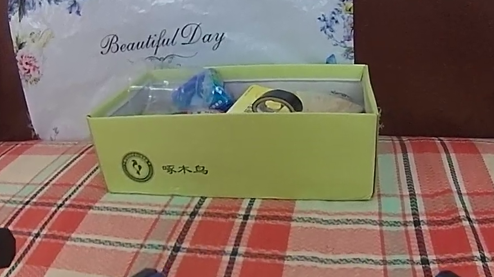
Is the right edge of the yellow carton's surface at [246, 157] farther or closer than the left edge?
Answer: Closer.
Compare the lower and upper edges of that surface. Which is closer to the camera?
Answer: The upper edge.
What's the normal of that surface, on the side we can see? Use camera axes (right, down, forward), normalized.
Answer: (-0.19, 0.46, -0.87)
